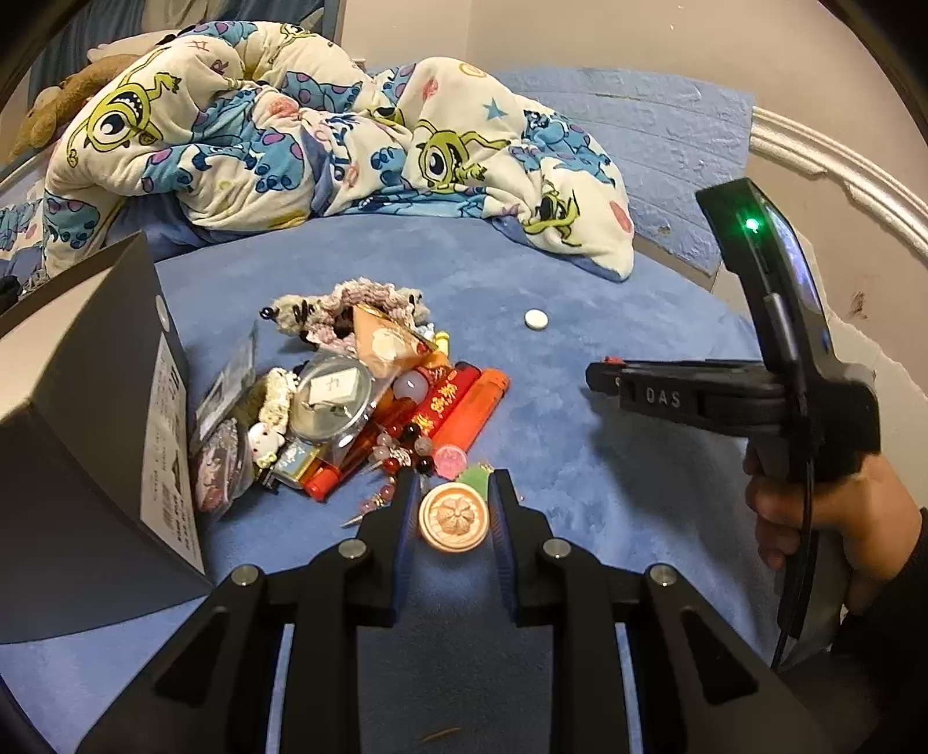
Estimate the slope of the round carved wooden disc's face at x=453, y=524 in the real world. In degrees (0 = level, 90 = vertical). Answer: 18°
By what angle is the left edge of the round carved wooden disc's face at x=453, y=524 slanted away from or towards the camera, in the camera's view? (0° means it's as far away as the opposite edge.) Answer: 2° towards
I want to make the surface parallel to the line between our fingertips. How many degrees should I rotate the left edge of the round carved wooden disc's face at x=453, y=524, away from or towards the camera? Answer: turn it 1° away from the camera
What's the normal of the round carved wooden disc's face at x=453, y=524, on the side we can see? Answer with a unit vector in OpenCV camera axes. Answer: (0.05, -0.52, -0.85)
